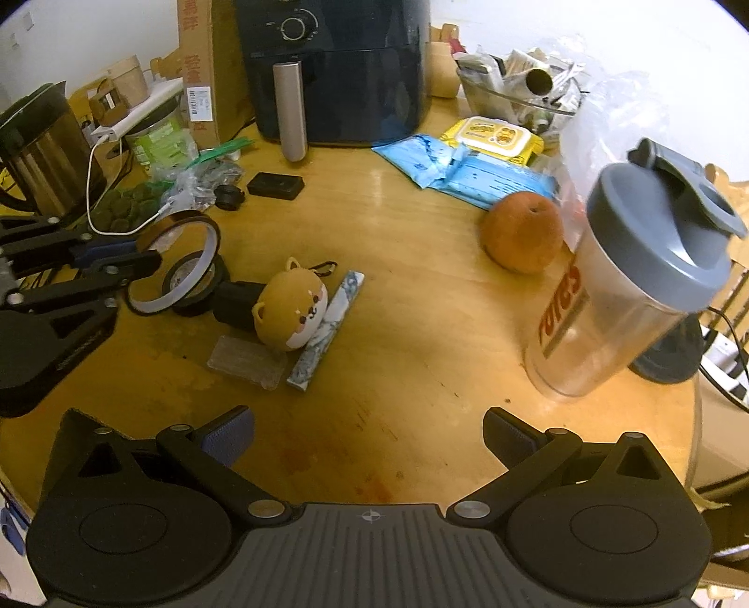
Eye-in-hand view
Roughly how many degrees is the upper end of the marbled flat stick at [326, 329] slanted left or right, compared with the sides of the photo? right by 28°
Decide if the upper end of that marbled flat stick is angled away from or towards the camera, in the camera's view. away
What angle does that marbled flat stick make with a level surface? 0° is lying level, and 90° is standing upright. 0°
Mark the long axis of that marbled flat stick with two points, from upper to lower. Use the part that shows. [358, 271] and [295, 387]
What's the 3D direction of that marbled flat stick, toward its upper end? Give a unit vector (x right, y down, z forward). (0.37, -0.77, 0.52)
